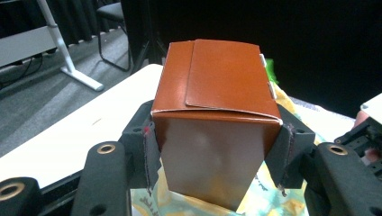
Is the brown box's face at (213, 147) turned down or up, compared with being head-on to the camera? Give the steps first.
Normal (right, down, forward): x=-0.08, y=0.66, z=-0.75
Result: down

